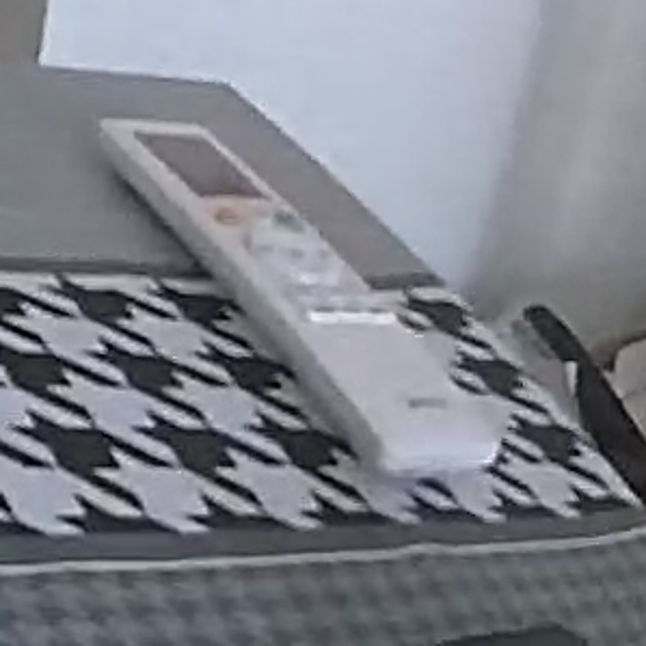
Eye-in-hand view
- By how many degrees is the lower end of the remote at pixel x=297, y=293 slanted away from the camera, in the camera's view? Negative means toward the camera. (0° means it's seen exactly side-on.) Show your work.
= Ends: lower x=460, y=497; upper x=116, y=104
Axis, upper to lower (right, down, forward): x=0.52, y=0.53, z=-0.67
Result: -46
